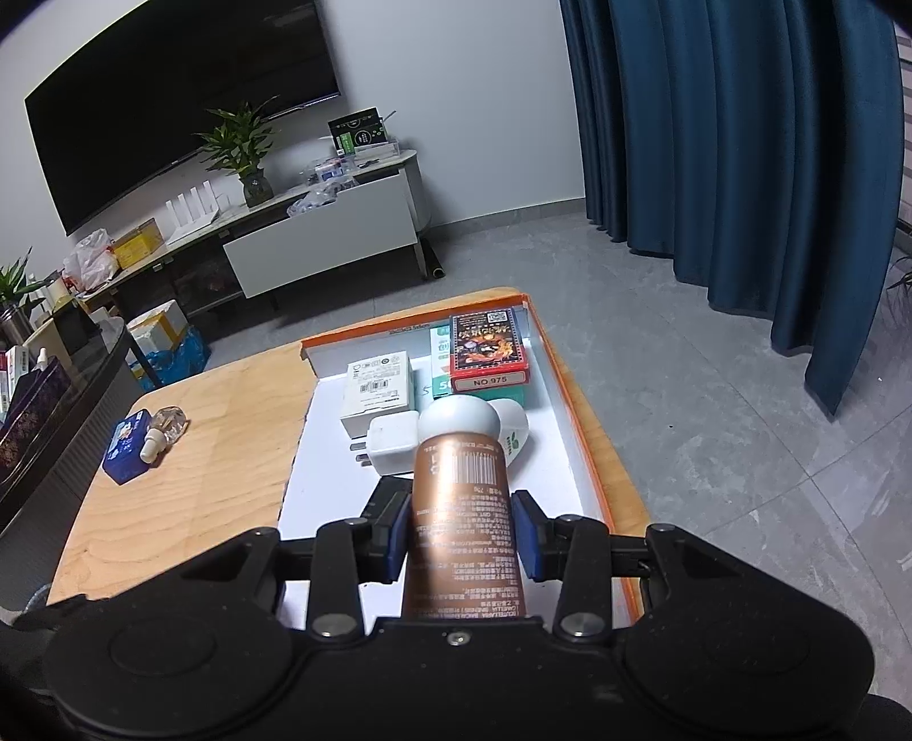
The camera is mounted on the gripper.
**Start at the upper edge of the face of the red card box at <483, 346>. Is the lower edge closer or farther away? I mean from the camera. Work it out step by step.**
Normal (right, down, forward): (-0.16, -0.78, -0.60)
Result: closer

